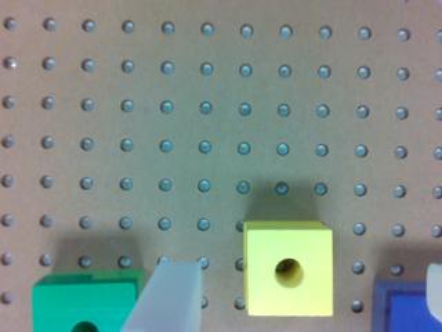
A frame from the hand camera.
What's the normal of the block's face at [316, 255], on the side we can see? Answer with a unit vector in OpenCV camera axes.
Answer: (0.02, 0.03, -1.00)
